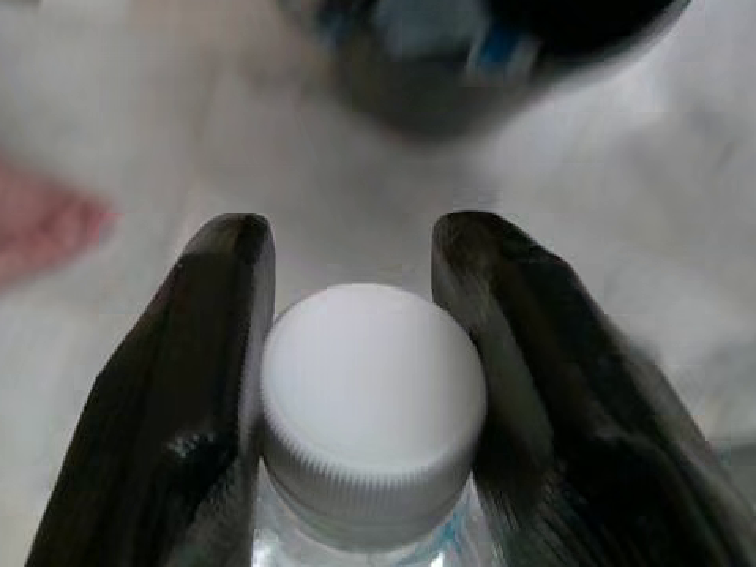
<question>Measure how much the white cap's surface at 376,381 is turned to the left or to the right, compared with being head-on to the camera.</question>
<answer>To the right by 3°</answer>
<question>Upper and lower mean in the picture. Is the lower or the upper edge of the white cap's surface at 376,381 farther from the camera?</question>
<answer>The upper edge</answer>
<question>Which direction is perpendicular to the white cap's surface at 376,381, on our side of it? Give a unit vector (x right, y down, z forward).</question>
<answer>(0.04, -0.68, -0.73)</answer>
